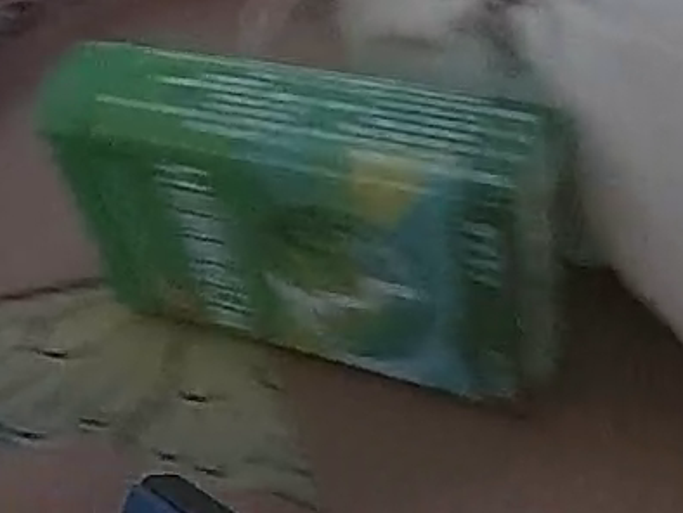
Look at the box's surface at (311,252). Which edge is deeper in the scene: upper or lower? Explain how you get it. Normal (right, down, forward): [-0.41, 0.70, -0.58]
Result: the lower edge
